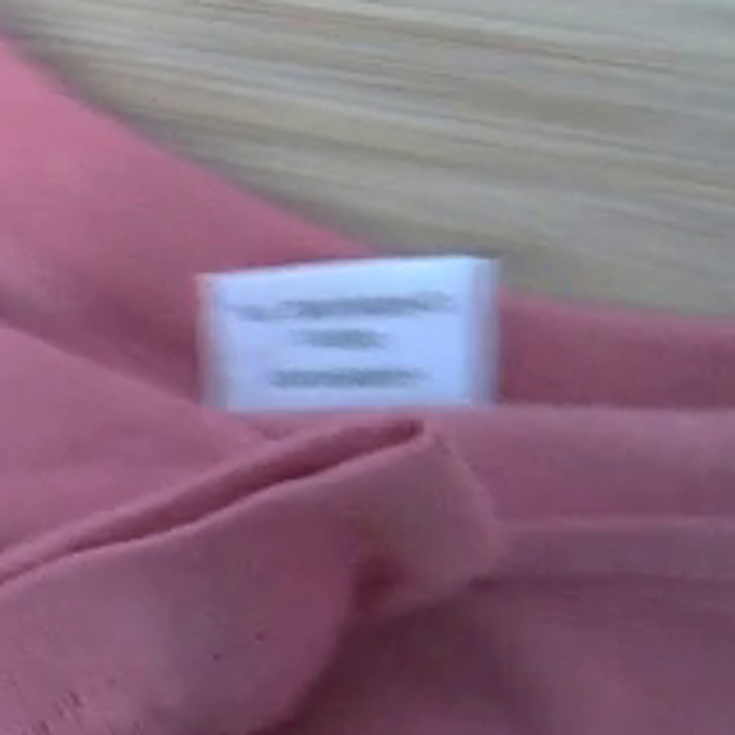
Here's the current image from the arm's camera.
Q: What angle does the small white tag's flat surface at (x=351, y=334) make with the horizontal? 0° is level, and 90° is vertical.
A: 2°.
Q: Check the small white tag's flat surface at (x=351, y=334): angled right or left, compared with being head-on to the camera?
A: Left.
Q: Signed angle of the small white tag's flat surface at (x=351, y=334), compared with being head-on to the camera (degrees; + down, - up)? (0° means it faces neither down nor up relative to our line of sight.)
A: -5
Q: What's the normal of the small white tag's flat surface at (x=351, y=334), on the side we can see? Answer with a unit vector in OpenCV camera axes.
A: x=-0.22, y=-0.06, z=-0.97
